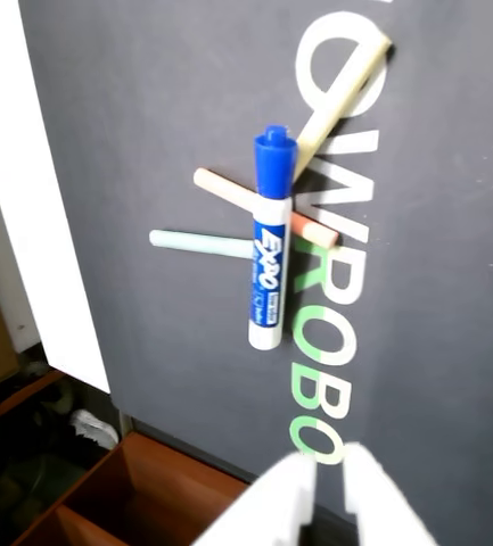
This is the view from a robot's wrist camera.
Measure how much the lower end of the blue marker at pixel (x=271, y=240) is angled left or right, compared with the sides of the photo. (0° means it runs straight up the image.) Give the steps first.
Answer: Ends: lower (x=264, y=349); upper (x=278, y=125)
Result: Left by 4 degrees.
